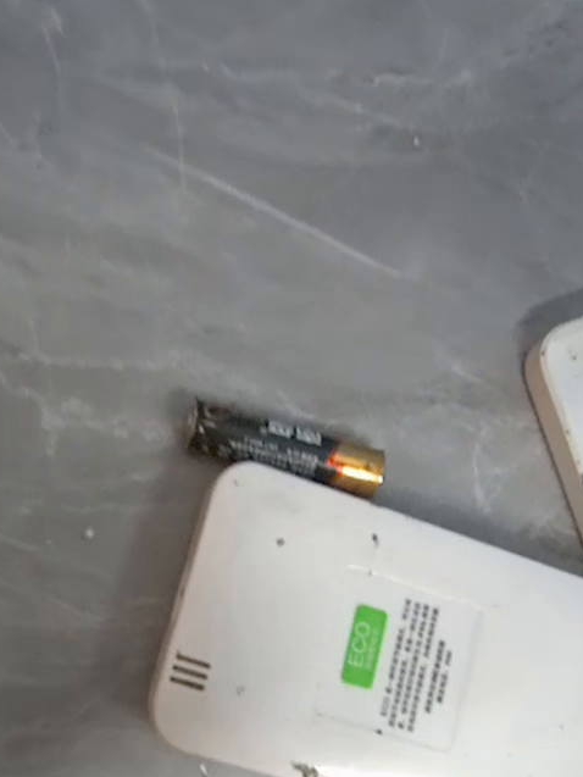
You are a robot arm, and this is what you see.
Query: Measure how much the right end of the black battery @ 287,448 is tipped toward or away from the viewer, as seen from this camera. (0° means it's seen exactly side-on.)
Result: away by 7 deg
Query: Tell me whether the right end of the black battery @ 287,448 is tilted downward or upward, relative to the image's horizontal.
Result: down
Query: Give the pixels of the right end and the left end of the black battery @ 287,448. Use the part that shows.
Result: 385,474 and 188,421
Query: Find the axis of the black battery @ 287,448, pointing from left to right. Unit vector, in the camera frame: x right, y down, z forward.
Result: (0.96, 0.25, 0.11)
